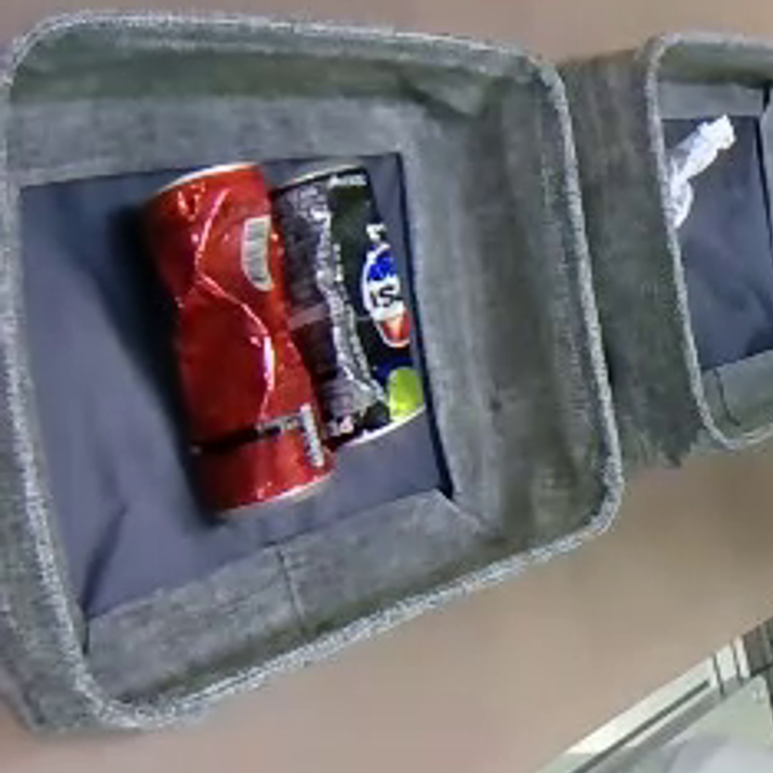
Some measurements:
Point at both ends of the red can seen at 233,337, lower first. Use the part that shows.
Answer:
273,502 and 203,170
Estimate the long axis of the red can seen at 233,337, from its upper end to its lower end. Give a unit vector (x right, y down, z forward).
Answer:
[0.25, 0.97, 0.06]
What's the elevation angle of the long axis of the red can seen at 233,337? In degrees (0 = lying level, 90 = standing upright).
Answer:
1°
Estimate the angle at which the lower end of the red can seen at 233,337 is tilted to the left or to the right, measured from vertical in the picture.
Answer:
to the right by 12°
